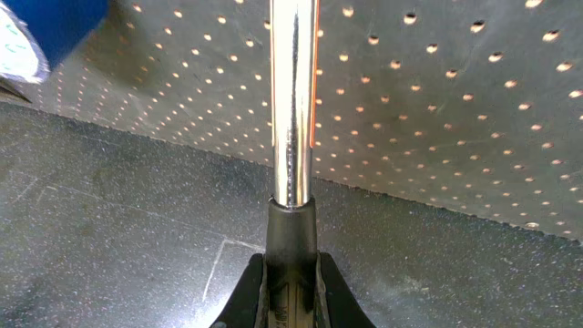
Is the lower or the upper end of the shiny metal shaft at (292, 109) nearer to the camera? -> upper
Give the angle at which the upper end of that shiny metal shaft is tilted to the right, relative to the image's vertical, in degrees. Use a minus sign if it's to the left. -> 0
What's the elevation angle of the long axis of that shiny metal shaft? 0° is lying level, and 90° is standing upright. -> 44 deg
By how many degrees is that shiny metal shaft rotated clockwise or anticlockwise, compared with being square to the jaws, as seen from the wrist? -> anticlockwise by 1 deg
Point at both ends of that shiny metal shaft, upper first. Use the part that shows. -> (293, 0) and (292, 207)
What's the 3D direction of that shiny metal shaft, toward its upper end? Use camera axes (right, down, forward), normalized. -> x=0.00, y=-0.91, z=-0.43
